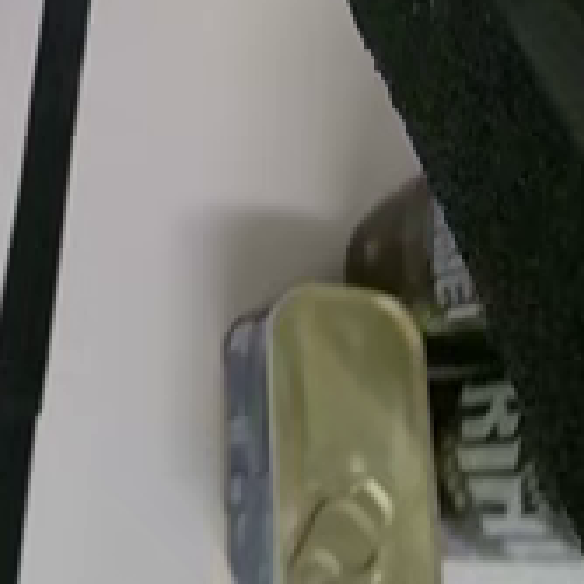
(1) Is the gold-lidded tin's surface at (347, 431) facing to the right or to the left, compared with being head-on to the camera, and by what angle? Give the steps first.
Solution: Normal (right, down, forward): (0.37, -0.13, -0.92)
Result: 24 deg to the right
